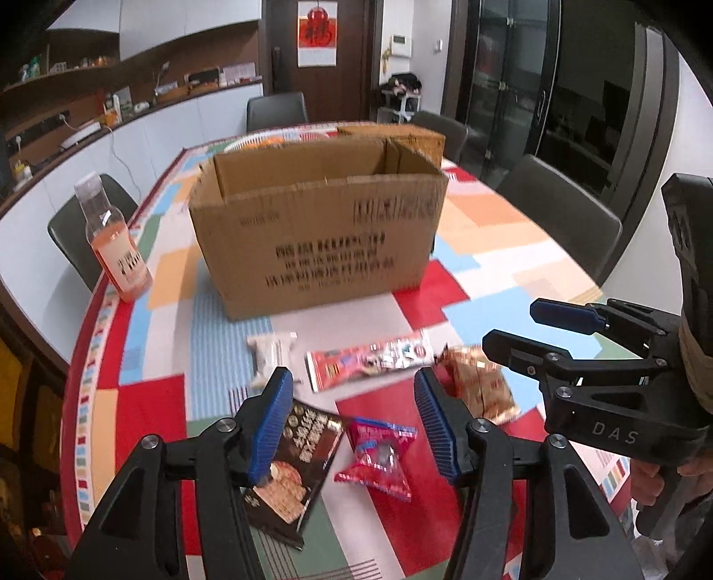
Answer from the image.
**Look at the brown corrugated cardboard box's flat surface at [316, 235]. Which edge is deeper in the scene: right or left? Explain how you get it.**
Normal (right, down, forward): x=0.27, y=0.72, z=-0.64
Result: the right edge

